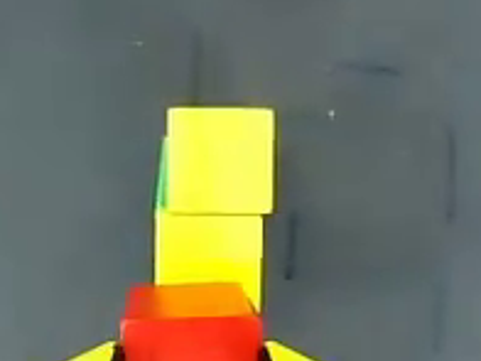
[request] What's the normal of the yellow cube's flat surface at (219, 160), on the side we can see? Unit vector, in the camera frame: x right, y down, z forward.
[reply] x=0.11, y=0.02, z=-0.99
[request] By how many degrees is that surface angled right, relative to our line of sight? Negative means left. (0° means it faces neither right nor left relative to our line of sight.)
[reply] 4
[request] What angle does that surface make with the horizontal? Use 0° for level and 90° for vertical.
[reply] 1°
